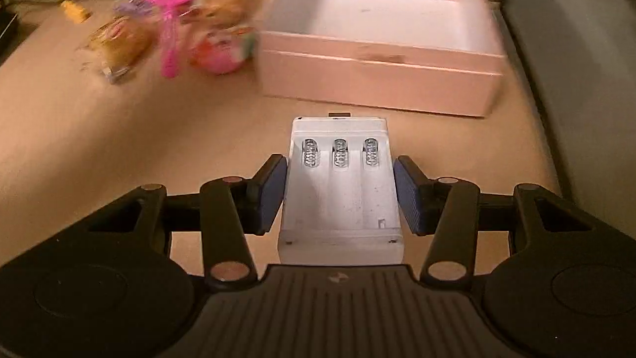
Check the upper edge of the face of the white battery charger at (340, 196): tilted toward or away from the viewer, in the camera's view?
away from the viewer
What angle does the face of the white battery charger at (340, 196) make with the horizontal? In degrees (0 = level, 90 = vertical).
5°
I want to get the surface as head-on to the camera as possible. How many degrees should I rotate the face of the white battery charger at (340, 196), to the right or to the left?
turn it to the right by 2°
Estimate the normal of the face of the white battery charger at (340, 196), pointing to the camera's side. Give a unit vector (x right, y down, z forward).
(-0.07, -0.54, -0.84)
